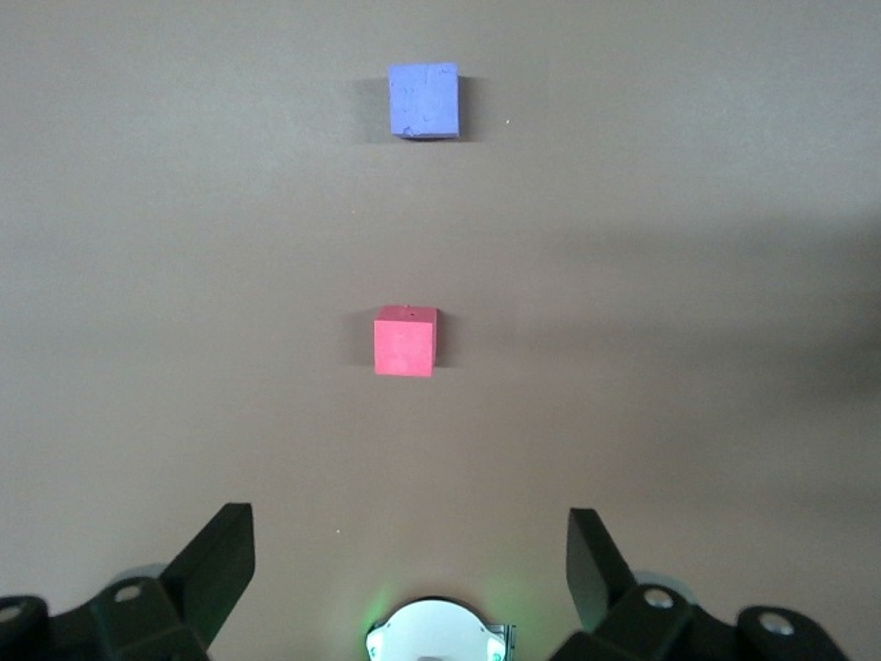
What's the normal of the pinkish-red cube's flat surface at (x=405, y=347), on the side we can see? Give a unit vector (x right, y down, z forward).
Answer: x=-0.08, y=0.28, z=-0.96
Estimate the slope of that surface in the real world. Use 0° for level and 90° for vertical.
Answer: 2°
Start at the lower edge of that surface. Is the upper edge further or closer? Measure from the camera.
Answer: closer
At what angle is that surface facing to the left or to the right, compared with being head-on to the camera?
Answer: left by 9°
